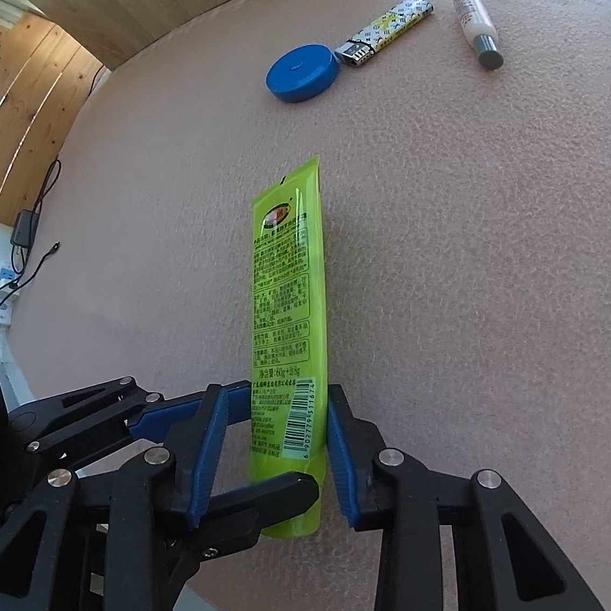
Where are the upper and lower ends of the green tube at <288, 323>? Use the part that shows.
<285, 156> and <288, 490>
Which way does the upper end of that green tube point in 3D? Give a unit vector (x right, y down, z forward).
[-0.02, -0.95, 0.30]
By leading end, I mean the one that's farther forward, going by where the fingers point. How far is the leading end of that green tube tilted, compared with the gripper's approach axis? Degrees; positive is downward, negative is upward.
-58
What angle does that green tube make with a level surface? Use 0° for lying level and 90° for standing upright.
4 degrees
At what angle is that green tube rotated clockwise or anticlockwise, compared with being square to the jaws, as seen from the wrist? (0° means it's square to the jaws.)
0 degrees
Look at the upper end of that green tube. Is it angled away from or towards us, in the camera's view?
away
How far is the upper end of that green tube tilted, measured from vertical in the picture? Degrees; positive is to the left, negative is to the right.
0
